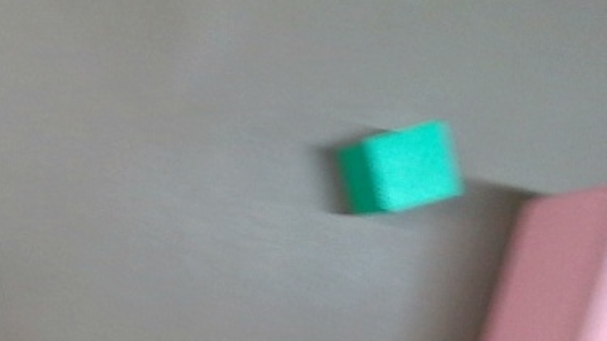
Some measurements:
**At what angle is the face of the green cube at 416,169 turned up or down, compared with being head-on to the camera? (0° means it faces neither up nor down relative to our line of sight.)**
up by 7 deg

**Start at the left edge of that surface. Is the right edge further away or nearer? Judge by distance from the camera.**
further away

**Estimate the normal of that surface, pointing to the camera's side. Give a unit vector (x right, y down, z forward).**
[0.32, -0.11, -0.94]

